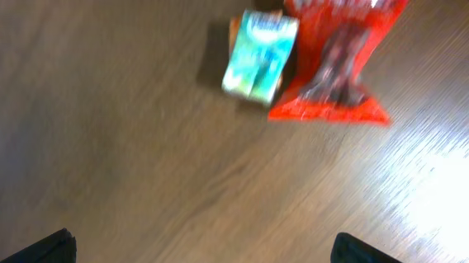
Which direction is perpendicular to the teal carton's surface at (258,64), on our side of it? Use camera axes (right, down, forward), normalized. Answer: x=-0.16, y=-0.06, z=-0.99
